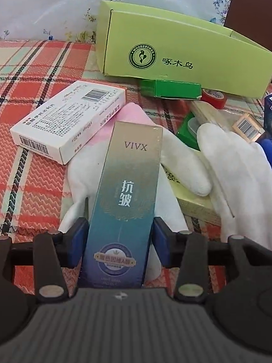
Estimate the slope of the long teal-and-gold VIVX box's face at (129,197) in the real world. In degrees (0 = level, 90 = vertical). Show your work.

Normal (right, down, forward): [0.07, -0.46, -0.88]
Up: [0.23, -0.59, -0.78]
Result: 13 degrees

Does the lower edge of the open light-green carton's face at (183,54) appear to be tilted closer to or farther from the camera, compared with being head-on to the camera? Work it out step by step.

Normal (right, down, forward): [0.18, 0.77, -0.61]
Result: Farther

